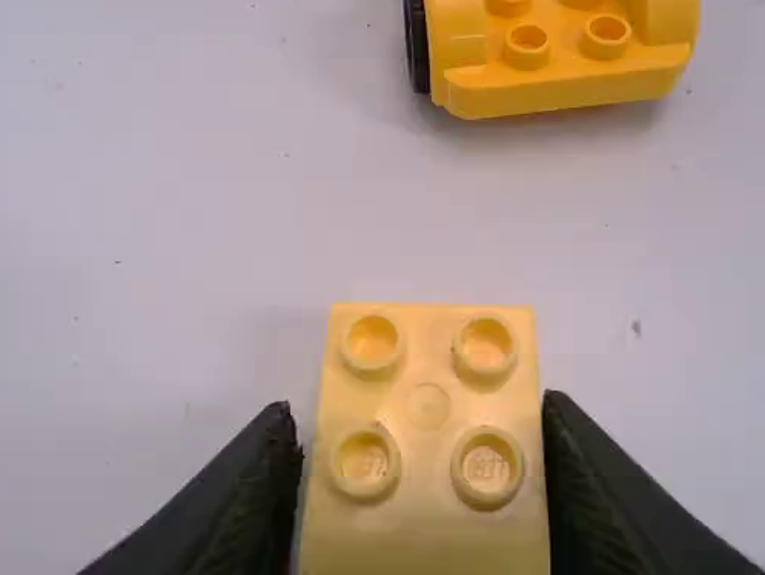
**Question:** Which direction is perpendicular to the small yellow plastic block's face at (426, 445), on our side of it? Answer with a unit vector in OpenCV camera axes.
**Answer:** x=-0.09, y=-0.37, z=-0.92

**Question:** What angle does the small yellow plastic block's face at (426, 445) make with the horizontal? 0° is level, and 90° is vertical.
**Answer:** 4°

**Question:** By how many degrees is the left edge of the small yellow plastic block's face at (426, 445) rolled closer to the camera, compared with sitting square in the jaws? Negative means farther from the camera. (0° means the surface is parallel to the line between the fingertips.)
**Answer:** -2

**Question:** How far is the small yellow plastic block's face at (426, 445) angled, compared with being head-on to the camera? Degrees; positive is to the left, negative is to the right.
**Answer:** 2

